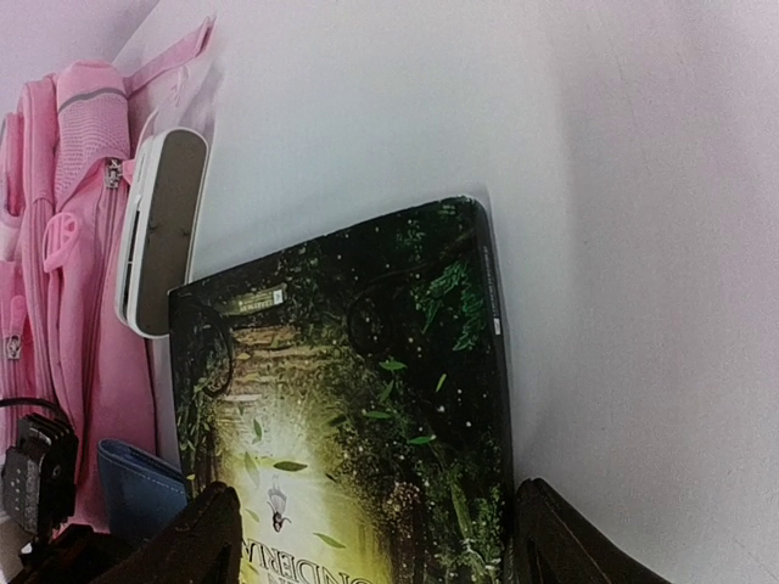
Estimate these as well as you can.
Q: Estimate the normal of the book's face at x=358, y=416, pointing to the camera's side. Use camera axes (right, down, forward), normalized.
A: (-0.53, -0.08, -0.84)
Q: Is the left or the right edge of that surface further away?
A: The left edge.
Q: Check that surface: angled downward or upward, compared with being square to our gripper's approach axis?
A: Upward.
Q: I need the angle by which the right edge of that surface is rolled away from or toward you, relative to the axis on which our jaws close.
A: Toward me by 33°.
